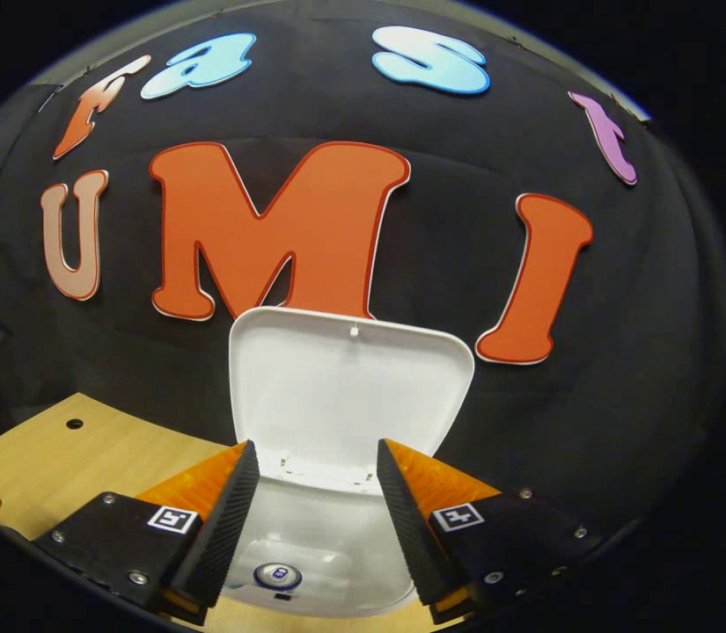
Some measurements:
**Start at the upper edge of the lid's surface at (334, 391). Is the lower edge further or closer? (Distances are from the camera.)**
Further.

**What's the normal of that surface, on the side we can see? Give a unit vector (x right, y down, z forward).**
[-0.04, 0.31, -0.95]

